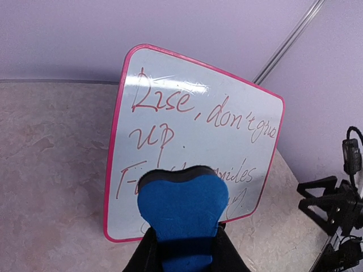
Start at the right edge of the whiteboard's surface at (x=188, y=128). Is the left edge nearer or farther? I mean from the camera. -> Nearer
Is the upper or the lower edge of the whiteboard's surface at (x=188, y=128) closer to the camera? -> Upper
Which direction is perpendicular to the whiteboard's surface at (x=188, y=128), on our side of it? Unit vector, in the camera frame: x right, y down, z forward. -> [0.52, 0.22, -0.82]
